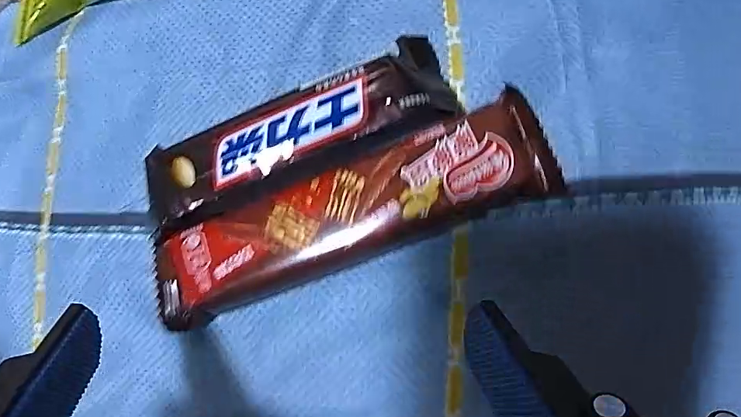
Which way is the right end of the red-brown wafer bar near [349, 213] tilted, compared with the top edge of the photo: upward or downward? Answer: Up
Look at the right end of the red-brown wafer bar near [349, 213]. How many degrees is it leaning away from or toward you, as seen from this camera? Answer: Toward by 7 deg
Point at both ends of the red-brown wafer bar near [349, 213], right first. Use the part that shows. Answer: [542, 128] and [151, 290]
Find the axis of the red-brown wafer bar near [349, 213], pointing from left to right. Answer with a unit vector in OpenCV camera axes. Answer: x=0.92, y=-0.38, z=-0.06
